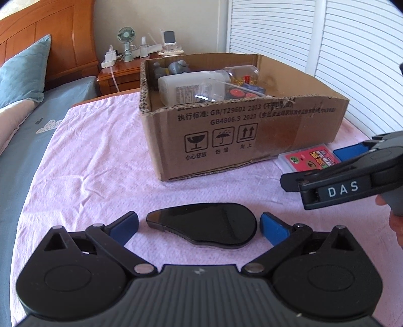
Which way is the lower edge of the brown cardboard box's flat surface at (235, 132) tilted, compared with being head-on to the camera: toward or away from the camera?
away
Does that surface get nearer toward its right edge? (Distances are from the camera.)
no
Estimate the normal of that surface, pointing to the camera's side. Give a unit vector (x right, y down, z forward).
x=0.30, y=0.66, z=-0.69
